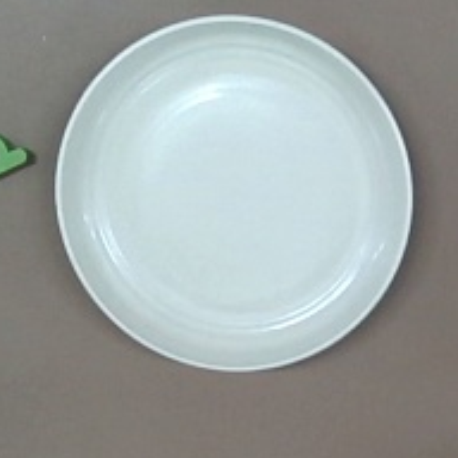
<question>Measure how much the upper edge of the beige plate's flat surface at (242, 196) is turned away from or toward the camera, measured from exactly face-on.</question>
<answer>toward by 6°</answer>
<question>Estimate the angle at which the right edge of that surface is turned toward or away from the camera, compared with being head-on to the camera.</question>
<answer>toward by 5°</answer>
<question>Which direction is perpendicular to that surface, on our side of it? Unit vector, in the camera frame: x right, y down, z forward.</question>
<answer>[-0.11, 0.14, -0.98]</answer>
